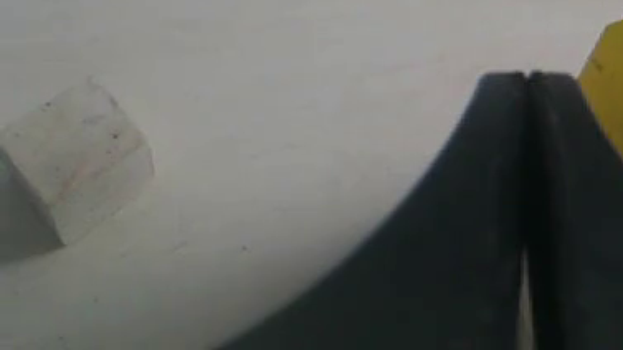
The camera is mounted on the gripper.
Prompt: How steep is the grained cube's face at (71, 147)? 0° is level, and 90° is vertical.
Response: 1°

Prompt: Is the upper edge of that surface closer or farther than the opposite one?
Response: farther

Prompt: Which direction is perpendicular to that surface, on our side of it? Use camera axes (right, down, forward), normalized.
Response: [0.05, -0.41, -0.91]

